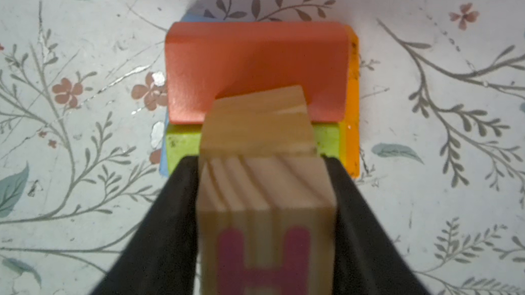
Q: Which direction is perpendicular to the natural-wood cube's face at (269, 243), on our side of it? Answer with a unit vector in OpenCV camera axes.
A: [0.03, 0.57, -0.82]
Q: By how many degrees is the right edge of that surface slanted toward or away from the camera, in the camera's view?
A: away from the camera by 4 deg
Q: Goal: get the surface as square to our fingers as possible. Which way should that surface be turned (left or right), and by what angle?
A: turn it left by 1 deg
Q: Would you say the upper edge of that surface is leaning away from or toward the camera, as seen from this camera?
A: toward the camera
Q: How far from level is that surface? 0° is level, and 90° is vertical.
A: 3 deg
